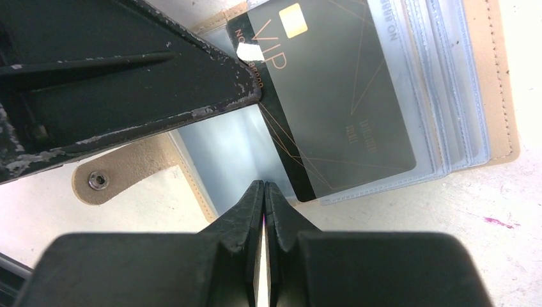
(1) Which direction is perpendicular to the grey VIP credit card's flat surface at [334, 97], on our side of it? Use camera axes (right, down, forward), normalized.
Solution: (-0.21, 0.27, -0.94)
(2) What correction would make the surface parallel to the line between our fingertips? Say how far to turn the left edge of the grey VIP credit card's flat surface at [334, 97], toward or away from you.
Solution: turn it 13° toward me
